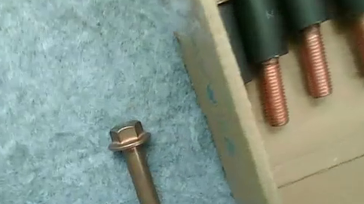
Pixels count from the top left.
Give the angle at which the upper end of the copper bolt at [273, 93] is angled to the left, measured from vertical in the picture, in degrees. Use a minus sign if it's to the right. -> 8
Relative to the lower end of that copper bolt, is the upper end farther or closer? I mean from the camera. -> closer
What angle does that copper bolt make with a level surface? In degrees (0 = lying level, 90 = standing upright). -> 6 degrees
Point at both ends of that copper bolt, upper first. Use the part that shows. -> [268, 59] and [277, 126]
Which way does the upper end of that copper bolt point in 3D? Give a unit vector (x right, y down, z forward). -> (-0.22, -0.97, -0.12)
